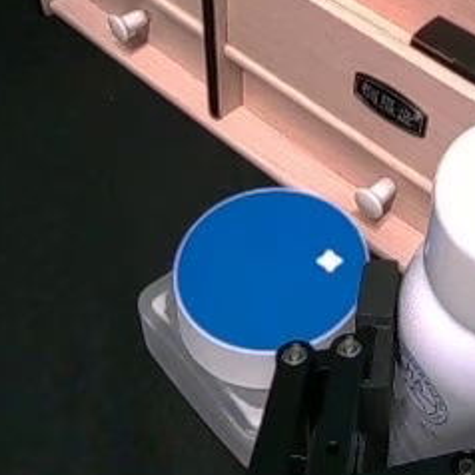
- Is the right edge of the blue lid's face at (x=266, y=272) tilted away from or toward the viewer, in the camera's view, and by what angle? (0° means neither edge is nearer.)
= Toward by 4°
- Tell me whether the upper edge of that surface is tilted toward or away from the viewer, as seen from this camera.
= Away
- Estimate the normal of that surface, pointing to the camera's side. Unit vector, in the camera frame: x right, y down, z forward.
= (-0.08, -0.59, -0.81)
